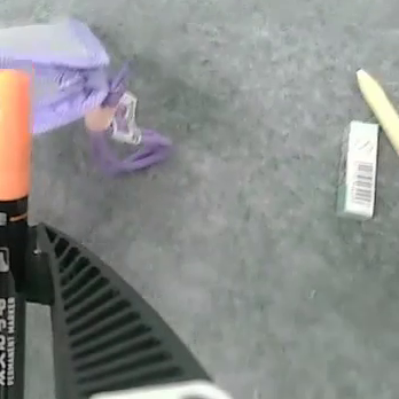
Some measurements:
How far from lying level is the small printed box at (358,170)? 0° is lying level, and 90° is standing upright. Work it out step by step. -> Ends: upper (363,122); lower (354,218)
Axis, lower to upper (right, down, forward): [0.19, -0.94, 0.28]
Up: [0.09, -0.26, -0.96]
Result: 0°.
